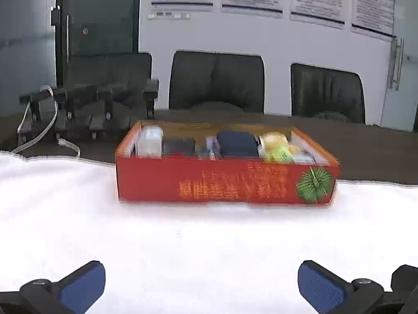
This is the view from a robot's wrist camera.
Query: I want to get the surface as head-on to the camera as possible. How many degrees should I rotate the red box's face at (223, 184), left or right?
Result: turn it 7 deg left
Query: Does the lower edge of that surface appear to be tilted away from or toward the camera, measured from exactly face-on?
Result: away
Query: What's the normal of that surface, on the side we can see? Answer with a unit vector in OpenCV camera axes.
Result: (0.07, 0.34, -0.94)
